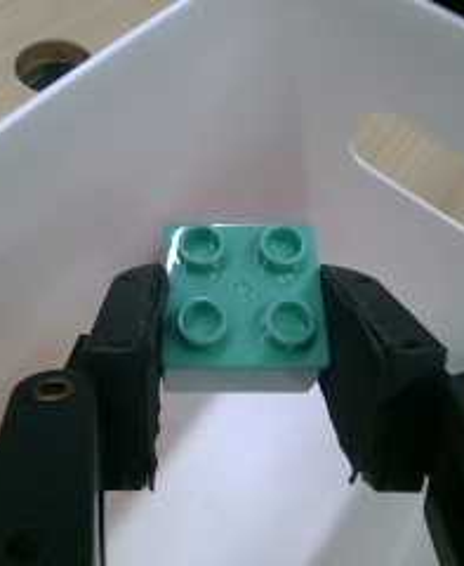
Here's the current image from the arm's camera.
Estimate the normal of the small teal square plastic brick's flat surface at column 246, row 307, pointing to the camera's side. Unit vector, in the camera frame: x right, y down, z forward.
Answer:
x=0.03, y=-0.37, z=-0.93
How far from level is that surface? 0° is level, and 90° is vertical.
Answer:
10 degrees
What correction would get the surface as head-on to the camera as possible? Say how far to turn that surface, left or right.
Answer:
Turn it 3 degrees left
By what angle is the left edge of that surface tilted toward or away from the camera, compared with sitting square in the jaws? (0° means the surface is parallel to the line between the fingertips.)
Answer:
2 degrees away
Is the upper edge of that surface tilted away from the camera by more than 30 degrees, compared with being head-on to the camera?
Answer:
No
